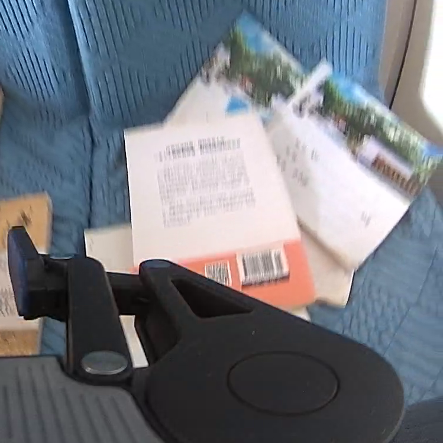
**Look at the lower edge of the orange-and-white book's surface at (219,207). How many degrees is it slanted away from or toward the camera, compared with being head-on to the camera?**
35 degrees toward

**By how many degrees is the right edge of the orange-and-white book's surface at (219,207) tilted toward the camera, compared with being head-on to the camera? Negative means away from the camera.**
-2

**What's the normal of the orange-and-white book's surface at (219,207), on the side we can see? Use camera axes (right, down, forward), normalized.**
(0.04, -0.55, -0.83)

